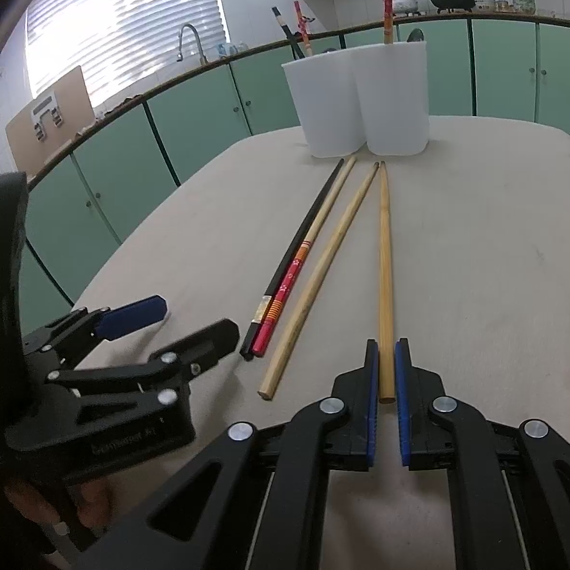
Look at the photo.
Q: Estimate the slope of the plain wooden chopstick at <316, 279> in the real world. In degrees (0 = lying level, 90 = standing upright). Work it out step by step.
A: Ends: upper <377, 163>; lower <263, 398>
Axis, lower to upper (right, down, forward): [0.41, -0.73, 0.54]
Up: [-0.37, -0.68, -0.64]
Result: 0 degrees.
